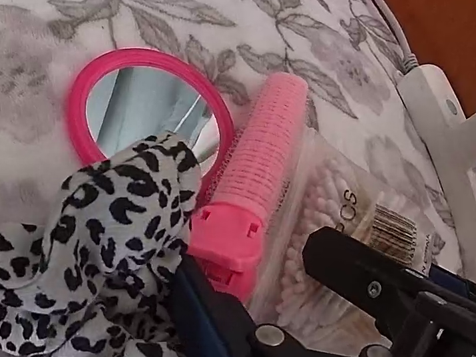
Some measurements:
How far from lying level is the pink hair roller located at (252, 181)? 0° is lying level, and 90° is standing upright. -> 2°.
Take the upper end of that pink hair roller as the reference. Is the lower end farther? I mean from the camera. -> No.
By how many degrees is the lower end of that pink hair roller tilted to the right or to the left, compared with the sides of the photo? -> 21° left.
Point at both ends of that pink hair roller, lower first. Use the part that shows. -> (206, 285) and (288, 73)
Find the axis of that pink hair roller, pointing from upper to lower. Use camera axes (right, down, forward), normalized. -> x=-0.31, y=0.70, z=-0.64
